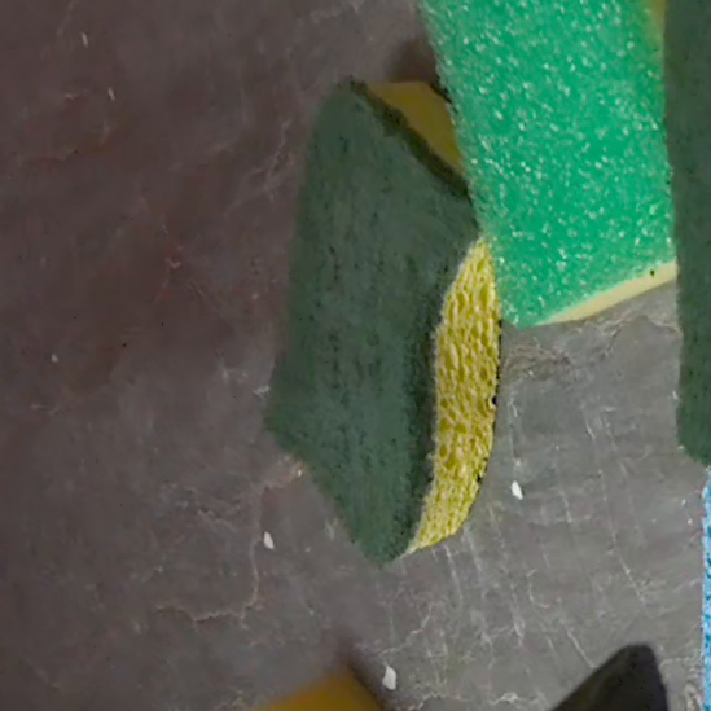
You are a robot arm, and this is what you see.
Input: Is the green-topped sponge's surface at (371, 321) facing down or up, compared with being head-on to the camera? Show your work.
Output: Normal (right, down, forward): [-0.90, 0.15, -0.40]
Result: Down.
